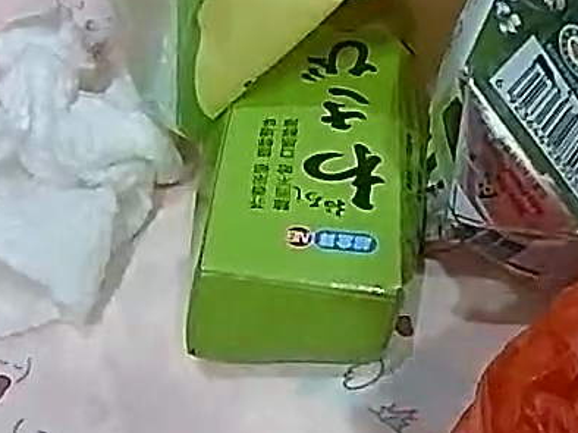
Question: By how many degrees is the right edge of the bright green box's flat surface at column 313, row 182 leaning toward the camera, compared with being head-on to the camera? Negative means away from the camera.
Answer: -4

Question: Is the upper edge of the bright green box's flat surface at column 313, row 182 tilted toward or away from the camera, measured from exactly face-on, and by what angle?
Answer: away from the camera by 47°

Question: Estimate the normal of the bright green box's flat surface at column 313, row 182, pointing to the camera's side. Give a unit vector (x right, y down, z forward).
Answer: (0.02, -0.71, -0.70)

